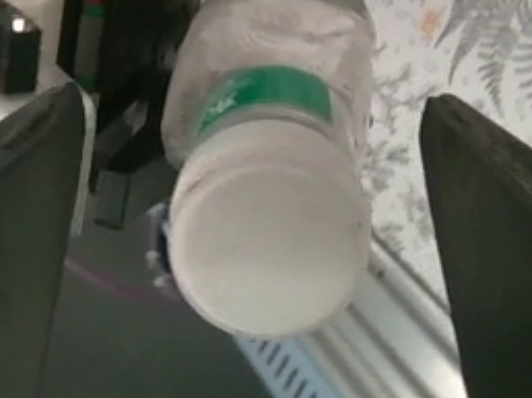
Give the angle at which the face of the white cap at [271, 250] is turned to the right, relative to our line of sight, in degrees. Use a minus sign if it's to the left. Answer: 1
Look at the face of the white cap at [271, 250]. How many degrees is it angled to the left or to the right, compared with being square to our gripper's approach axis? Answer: 0 deg
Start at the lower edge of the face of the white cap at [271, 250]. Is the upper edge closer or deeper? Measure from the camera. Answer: closer
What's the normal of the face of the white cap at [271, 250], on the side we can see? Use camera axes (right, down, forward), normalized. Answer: [0.00, 0.42, -0.91]
